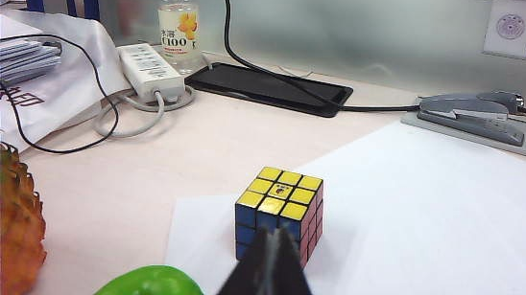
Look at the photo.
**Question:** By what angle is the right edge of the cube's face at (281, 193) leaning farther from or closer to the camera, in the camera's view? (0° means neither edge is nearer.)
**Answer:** 0 degrees

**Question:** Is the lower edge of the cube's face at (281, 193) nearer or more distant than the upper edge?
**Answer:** Nearer

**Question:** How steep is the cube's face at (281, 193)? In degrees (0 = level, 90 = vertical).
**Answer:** 1 degree

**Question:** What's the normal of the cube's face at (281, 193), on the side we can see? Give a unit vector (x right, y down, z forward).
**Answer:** x=-0.01, y=-0.85, z=-0.52

